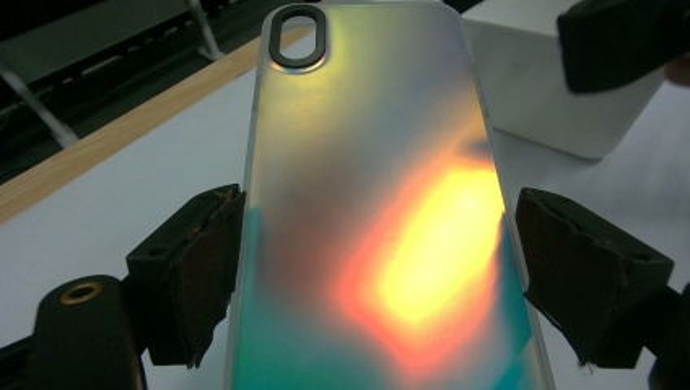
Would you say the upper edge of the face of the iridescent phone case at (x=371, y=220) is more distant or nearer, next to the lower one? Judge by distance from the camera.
More distant.
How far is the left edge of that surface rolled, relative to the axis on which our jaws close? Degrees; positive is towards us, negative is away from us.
1
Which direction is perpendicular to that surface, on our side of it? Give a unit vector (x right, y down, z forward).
[0.02, -0.41, -0.91]
